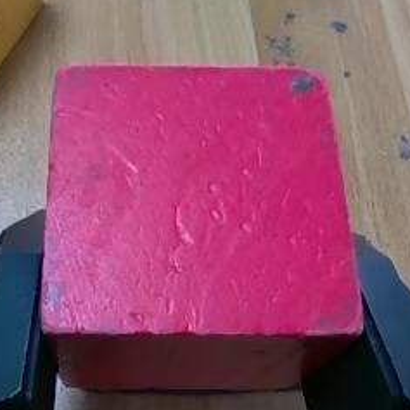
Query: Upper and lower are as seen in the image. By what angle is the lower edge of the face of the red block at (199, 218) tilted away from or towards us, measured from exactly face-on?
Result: 23 degrees towards
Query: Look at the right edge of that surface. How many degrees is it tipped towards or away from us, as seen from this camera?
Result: 7 degrees away
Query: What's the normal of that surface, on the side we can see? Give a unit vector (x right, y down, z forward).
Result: [0.12, -0.41, -0.91]
